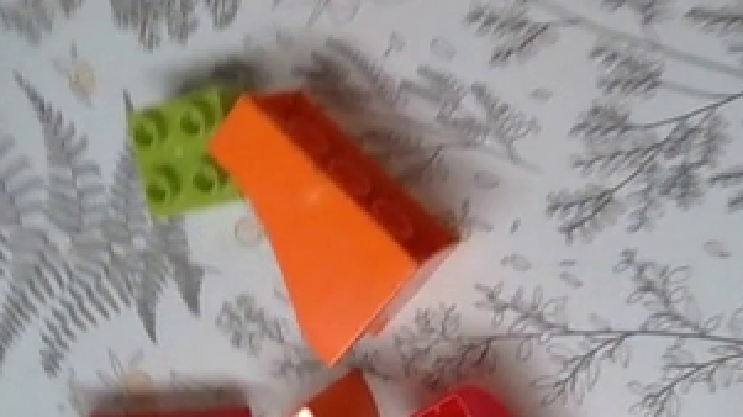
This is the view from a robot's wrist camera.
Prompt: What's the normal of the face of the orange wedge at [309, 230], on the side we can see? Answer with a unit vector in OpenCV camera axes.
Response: x=-0.41, y=0.17, z=-0.90

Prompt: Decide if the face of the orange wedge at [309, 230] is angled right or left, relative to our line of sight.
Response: left

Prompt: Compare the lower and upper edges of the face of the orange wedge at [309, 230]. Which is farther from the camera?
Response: lower

